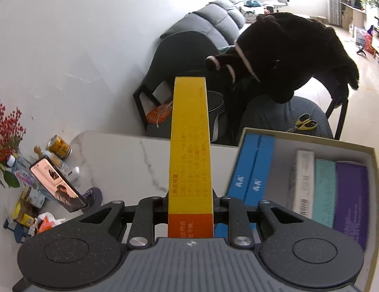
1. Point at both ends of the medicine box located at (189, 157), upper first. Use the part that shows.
(188, 76) and (190, 238)
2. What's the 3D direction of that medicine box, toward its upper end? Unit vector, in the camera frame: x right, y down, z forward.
[-0.01, -0.93, 0.36]
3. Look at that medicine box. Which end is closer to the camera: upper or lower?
the lower end
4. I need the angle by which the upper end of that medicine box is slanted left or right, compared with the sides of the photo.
1° left
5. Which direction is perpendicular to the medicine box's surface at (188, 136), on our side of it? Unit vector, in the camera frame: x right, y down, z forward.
[-0.03, -0.38, -0.92]
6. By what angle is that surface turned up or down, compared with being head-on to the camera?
25° up
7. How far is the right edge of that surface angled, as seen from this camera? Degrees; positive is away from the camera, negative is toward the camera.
-2
